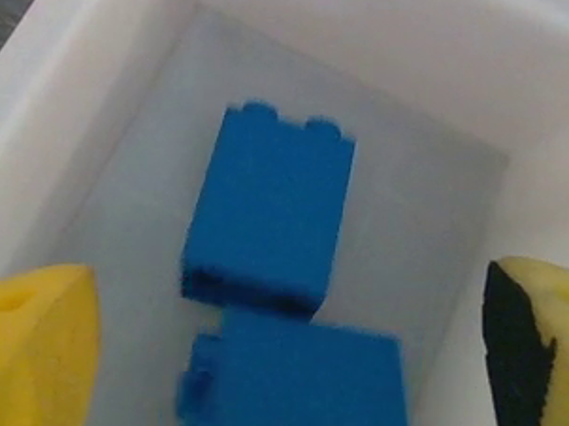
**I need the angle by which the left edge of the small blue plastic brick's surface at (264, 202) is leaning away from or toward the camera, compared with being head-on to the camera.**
4° toward the camera.

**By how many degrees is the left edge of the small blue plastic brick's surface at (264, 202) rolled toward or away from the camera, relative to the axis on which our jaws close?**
6° toward the camera.

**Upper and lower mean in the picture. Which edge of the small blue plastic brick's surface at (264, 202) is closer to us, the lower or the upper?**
The lower edge.

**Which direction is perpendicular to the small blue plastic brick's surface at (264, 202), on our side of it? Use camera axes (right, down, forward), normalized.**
[0.09, -0.13, -0.99]

